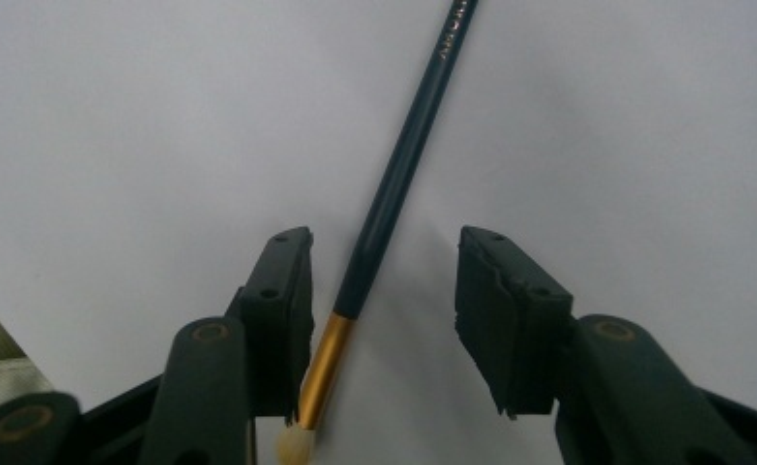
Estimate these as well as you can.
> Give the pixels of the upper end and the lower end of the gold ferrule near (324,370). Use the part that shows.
(342,315) and (304,429)
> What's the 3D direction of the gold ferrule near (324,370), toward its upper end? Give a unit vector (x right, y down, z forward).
x=0.31, y=-0.95, z=-0.07
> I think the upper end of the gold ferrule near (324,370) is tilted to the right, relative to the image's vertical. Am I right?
yes
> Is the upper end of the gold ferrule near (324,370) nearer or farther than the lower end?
nearer
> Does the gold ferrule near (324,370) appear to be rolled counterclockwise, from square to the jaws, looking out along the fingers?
no
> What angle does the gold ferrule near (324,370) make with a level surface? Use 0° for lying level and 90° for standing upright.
1°
